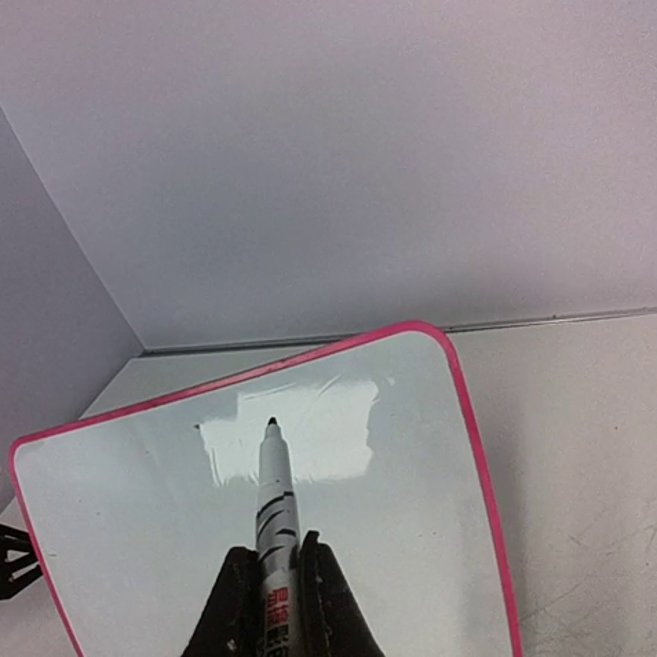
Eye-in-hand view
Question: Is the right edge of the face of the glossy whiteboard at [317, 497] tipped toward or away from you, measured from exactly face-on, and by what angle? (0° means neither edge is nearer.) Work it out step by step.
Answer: Normal (right, down, forward): (-0.18, -0.02, -0.98)
Result: Toward me by 12 degrees.

